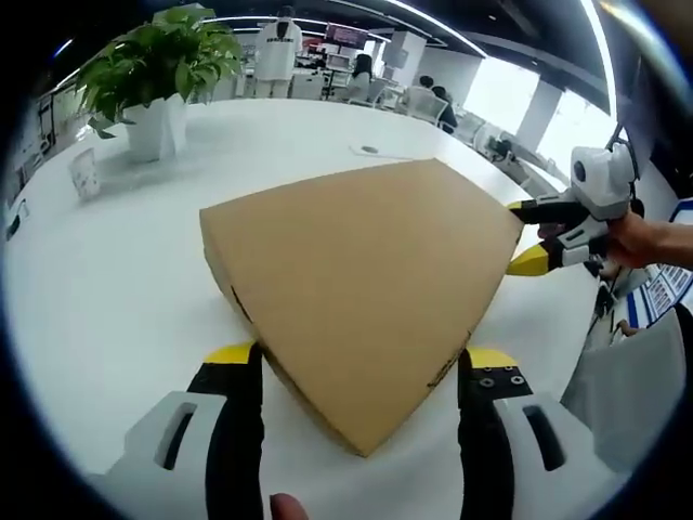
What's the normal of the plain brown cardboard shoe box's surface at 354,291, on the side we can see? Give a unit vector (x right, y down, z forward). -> x=0.21, y=-0.64, z=-0.74
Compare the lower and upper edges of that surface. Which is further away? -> Upper.
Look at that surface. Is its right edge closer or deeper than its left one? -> Deeper.
